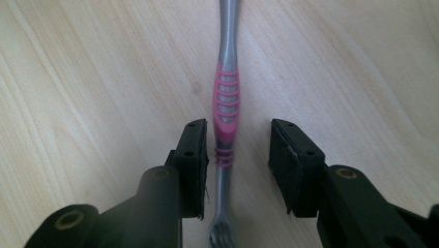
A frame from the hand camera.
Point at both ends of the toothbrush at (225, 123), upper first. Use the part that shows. (229, 0) and (220, 247)
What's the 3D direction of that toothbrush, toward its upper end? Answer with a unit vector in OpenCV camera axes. (0.04, -1.00, 0.00)
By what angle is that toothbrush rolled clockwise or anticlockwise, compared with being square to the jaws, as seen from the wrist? 2 degrees clockwise
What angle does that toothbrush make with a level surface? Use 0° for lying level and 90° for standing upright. 1 degree
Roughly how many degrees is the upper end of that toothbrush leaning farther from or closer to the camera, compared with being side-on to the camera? 0 degrees
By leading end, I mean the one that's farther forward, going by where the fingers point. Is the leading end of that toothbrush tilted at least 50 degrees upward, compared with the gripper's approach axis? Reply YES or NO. YES
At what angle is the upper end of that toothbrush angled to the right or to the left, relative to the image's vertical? 2 degrees to the right
